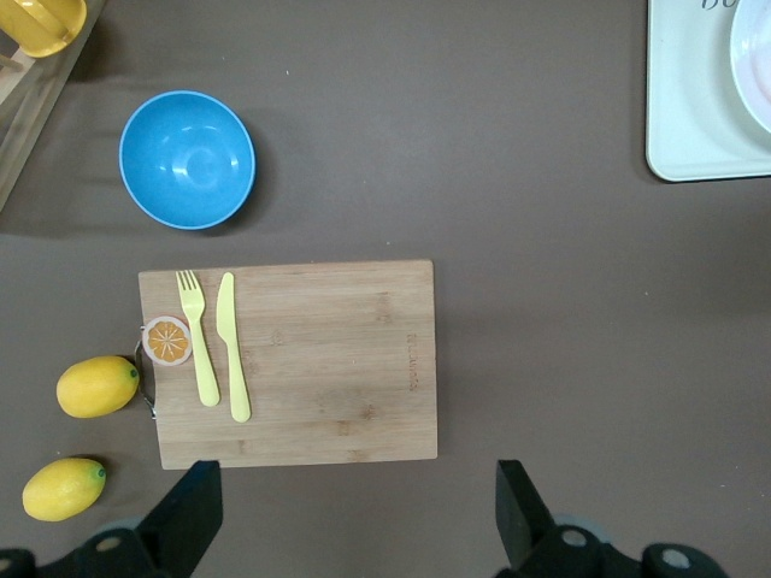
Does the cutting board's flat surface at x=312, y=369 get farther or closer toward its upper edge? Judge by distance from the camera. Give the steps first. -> Normal (right, down, forward): x=0.01, y=0.13, z=-0.99
Result: closer
